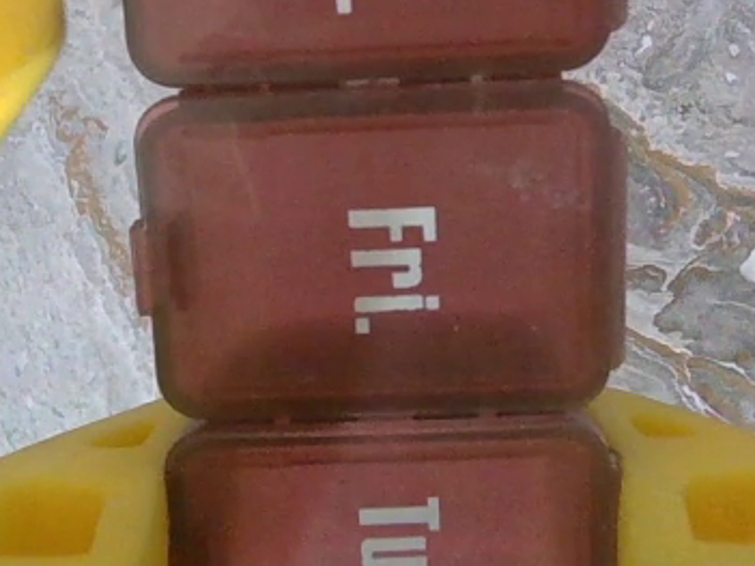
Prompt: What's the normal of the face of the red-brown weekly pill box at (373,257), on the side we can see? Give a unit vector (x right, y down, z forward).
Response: (-0.04, 0.35, -0.94)

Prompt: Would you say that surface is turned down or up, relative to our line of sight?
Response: down

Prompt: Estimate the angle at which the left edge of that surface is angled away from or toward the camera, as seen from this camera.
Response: 3° away from the camera

